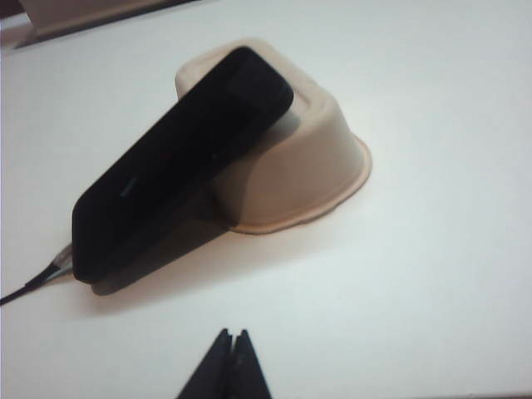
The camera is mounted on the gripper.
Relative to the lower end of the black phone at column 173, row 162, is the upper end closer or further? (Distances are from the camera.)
Closer.
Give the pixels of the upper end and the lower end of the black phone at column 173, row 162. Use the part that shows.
column 270, row 63 and column 66, row 270
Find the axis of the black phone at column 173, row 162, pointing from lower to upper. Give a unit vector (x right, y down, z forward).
(0.72, -0.68, -0.15)
